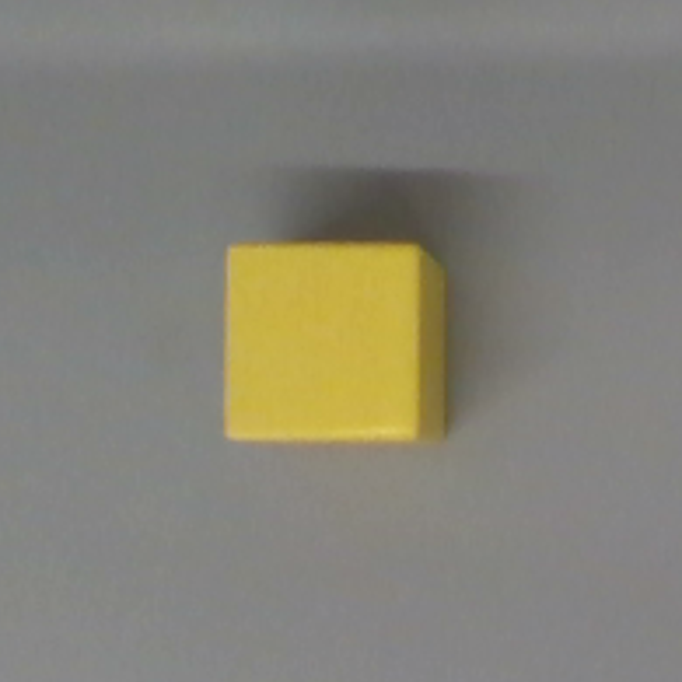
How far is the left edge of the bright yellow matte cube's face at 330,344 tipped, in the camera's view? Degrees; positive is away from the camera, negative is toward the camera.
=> 11
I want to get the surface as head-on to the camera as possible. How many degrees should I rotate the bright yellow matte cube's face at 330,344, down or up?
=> Turn it 8° down.
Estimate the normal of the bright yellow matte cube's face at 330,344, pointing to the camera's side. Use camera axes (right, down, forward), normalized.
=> (-0.18, -0.13, -0.97)
